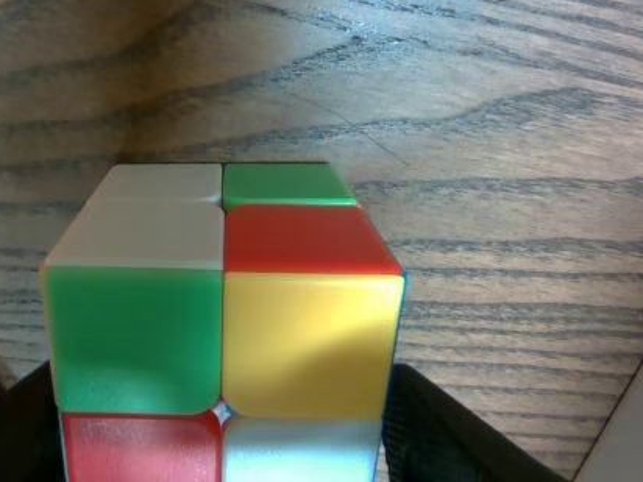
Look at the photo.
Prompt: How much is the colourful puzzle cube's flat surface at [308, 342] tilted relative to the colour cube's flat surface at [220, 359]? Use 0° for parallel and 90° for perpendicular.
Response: 1 degree

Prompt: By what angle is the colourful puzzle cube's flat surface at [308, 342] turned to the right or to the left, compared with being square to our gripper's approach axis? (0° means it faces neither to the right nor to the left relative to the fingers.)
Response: 0 degrees

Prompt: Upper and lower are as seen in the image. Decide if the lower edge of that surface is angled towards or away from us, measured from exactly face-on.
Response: away from us

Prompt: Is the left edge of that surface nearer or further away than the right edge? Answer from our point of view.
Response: nearer

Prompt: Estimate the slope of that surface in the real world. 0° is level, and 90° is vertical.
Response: 2 degrees

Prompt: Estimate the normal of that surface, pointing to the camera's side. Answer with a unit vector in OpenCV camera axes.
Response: (0.15, 0.38, -0.91)

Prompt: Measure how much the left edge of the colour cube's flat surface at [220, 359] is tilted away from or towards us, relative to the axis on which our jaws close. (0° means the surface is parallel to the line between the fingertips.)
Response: 1 degree towards us

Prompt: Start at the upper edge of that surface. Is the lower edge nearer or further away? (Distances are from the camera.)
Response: further away

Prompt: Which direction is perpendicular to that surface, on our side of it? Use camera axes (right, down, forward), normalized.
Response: (0.18, 0.38, -0.91)

